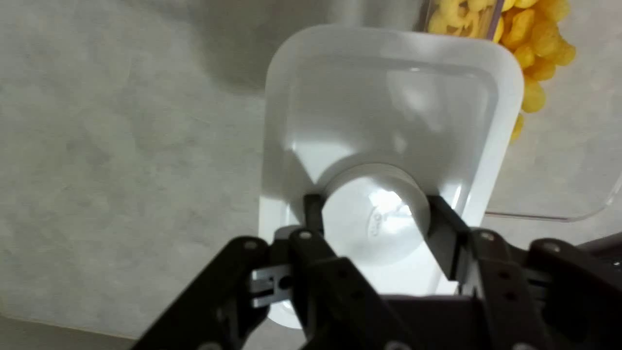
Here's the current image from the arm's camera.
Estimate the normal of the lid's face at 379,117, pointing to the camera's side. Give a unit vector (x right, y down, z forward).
(0.03, 0.37, -0.93)
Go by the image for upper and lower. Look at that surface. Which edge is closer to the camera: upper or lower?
upper
